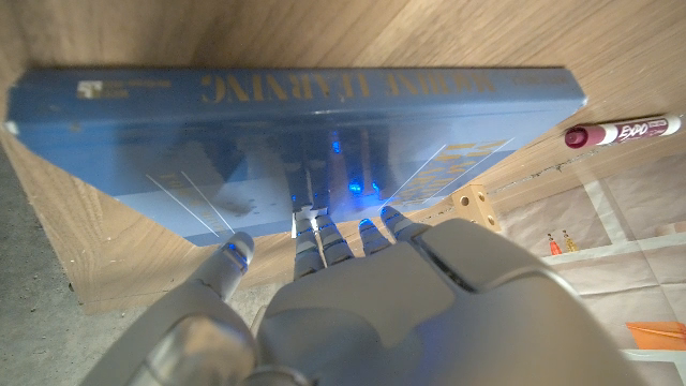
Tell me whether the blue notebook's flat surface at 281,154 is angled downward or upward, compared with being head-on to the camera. Downward.
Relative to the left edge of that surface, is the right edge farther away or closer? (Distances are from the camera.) Farther away.
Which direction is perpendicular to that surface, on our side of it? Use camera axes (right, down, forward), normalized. (0.22, 0.90, -0.37)
